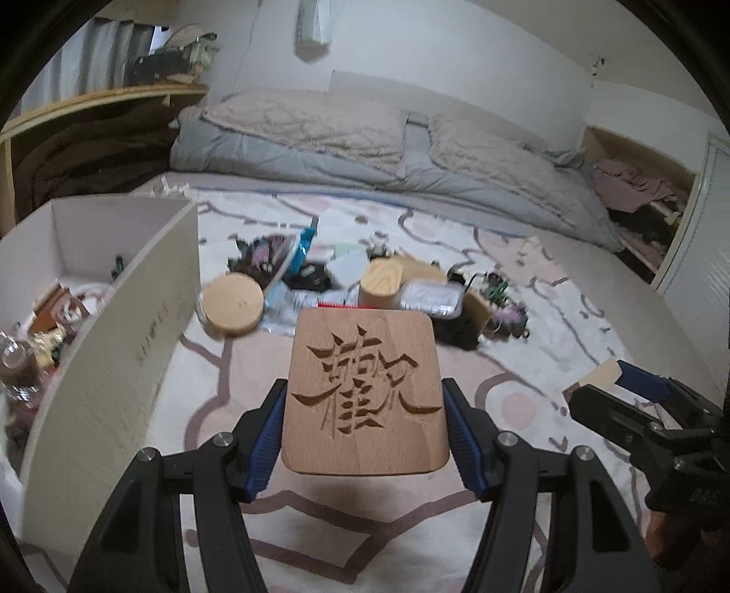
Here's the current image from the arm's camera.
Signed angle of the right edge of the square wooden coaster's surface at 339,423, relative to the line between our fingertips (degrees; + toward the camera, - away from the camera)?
-2
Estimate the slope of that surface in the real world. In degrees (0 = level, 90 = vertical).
15°.
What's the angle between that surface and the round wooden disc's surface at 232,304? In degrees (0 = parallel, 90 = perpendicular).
19°.
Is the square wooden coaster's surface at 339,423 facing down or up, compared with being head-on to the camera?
Up.
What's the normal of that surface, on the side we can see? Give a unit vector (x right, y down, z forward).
(0.06, -0.64, -0.77)
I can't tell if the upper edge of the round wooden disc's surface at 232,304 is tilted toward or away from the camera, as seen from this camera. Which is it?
Away from the camera.
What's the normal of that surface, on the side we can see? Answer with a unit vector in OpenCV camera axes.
(0.36, -0.49, -0.80)
